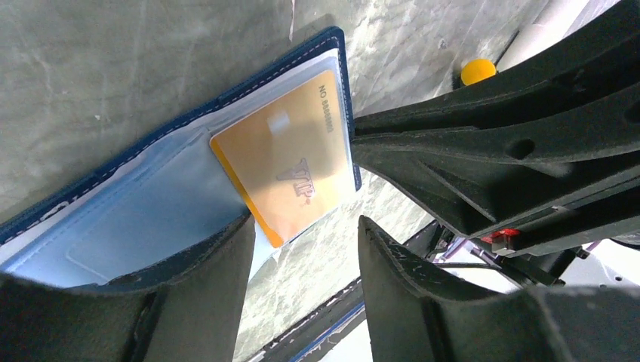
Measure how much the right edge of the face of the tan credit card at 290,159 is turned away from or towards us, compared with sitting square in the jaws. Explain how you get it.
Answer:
Normal (right, down, forward): (0.62, 0.51, -0.59)
Line between the fingertips: (1.00, 0.01, 0.00)
Result: 39° away
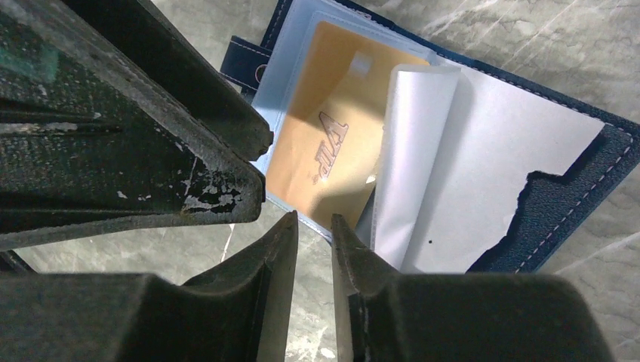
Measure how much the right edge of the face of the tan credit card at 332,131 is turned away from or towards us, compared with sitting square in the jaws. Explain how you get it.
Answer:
Normal (right, down, forward): (-0.42, 0.16, -0.90)
Line between the fingertips: (1.00, 0.00, -0.02)
Result: 23° towards
